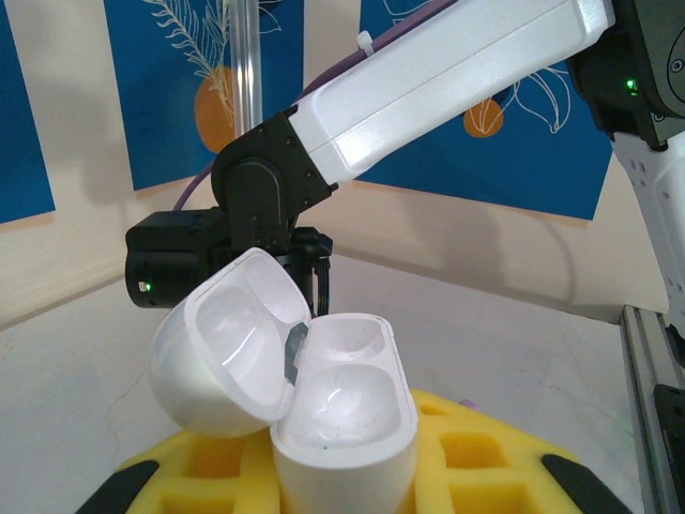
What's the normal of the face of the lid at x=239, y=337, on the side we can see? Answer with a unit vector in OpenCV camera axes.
[0.77, -0.61, -0.19]

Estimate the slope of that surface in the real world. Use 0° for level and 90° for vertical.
48°.

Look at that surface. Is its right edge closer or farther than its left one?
Farther.

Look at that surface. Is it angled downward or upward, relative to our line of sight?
Upward.

